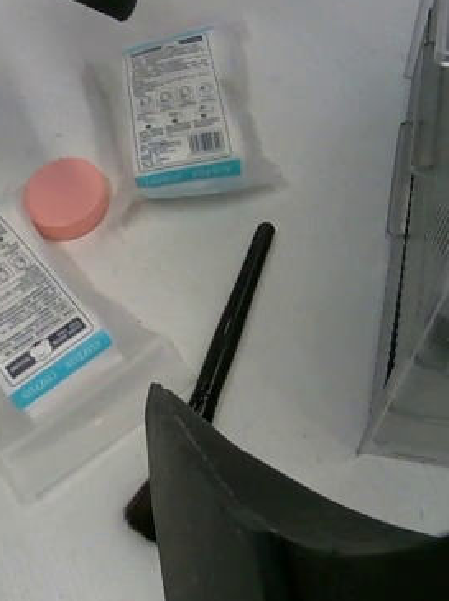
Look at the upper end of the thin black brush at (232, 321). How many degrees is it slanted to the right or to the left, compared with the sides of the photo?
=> 20° to the right
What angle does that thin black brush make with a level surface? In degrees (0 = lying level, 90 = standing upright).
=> 0°
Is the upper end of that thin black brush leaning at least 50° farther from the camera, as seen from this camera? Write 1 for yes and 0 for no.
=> 0
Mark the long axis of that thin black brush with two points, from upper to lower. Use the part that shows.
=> (268, 223) and (197, 417)
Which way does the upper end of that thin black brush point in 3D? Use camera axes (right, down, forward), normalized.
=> [0.30, -0.84, 0.45]
